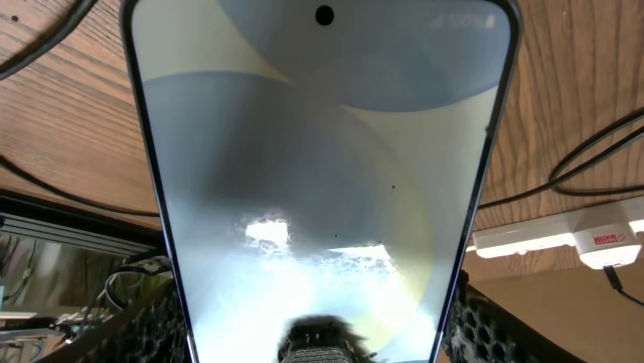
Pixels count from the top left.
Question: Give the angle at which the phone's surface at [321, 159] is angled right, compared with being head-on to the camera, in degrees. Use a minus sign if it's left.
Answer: 0

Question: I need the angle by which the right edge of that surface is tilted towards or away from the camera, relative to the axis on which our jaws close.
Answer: 1 degree away from the camera

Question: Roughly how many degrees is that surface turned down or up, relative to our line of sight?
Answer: 21 degrees down

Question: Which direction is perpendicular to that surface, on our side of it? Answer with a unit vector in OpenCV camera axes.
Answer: [0.01, 0.42, -0.91]

